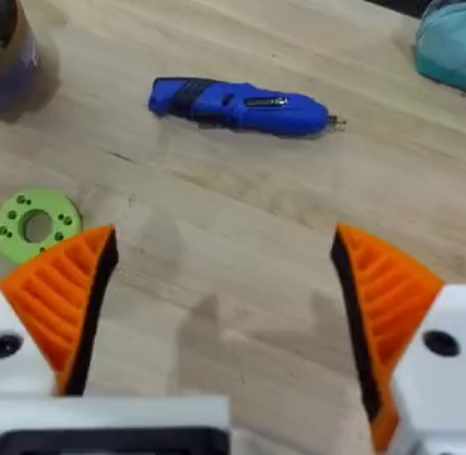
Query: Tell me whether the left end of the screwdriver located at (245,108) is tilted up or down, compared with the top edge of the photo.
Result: up
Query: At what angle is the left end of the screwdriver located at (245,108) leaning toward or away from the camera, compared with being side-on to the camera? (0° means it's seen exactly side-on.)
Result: toward by 1°
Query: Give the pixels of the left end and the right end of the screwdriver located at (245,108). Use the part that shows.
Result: (150,92) and (342,124)
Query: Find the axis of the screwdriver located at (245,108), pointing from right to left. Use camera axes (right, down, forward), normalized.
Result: (-0.98, -0.17, -0.03)
